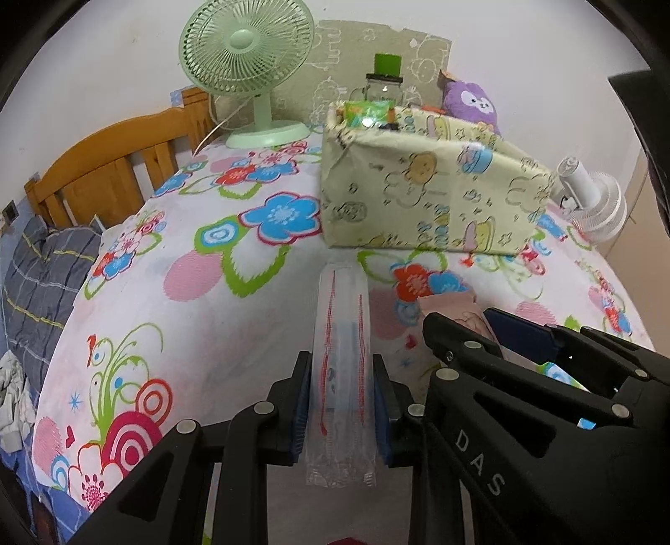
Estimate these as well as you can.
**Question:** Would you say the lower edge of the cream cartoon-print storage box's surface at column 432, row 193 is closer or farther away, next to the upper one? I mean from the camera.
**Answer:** farther away

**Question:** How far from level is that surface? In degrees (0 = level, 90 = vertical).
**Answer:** 88 degrees

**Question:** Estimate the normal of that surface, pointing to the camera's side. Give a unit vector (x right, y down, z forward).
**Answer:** (0.05, 0.73, -0.68)

